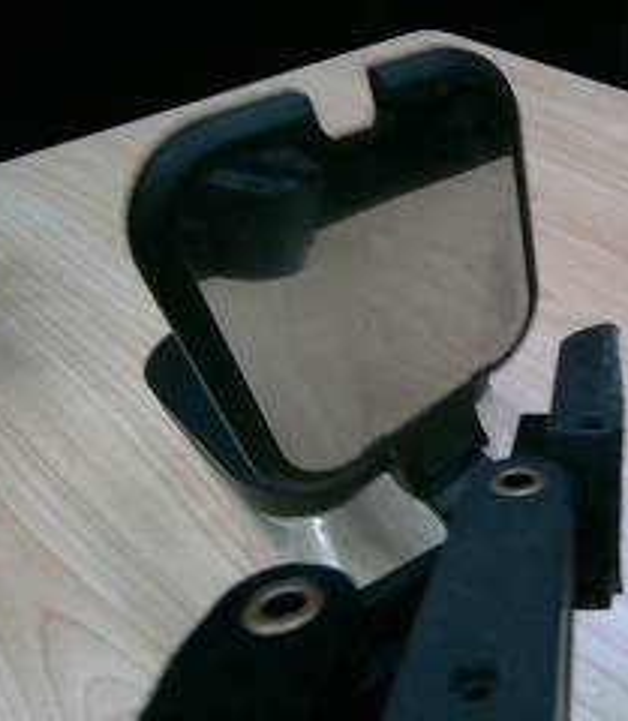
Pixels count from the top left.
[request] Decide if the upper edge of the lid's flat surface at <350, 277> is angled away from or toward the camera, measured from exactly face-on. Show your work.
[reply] Normal (right, down, forward): (0.48, 0.39, -0.79)
Result: toward
